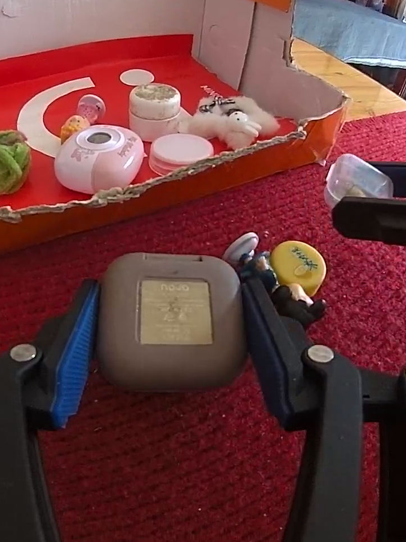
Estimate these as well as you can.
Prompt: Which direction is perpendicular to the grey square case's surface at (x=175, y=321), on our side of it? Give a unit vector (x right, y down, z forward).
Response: x=0.14, y=-0.47, z=-0.87

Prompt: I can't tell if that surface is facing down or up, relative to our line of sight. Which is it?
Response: Up

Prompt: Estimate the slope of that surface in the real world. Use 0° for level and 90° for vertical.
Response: 6 degrees

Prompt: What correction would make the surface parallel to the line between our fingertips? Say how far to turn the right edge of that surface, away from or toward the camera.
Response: Turn it toward the camera by 3 degrees

